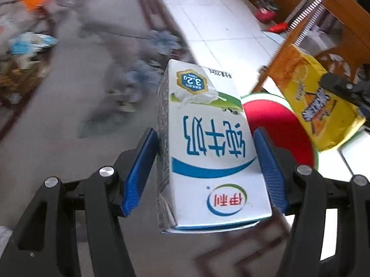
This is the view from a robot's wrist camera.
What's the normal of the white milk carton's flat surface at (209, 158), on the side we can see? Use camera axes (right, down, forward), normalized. [0.25, -0.44, -0.86]
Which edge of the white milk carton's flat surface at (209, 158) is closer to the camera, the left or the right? Left
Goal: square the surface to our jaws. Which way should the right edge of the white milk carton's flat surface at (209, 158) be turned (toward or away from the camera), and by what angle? Turn it 19 degrees toward the camera
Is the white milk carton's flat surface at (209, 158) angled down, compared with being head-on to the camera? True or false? False
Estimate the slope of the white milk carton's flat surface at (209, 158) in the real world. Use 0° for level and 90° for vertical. 4 degrees
